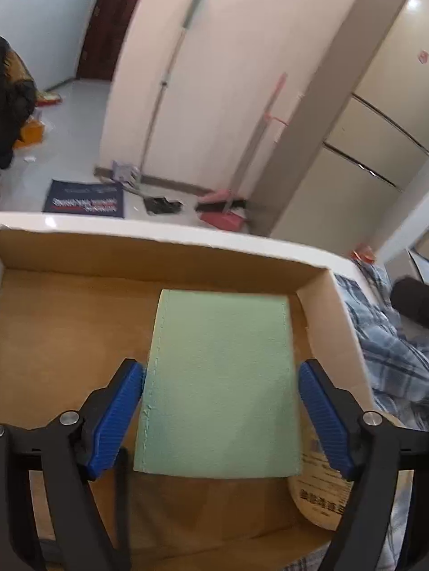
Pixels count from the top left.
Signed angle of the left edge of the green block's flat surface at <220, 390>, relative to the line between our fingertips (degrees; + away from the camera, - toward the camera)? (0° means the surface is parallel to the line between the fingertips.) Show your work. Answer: Normal (right, down, forward): (0.02, -0.64, -0.77)
Line between the fingertips: (1.00, 0.01, -0.01)
Result: -1
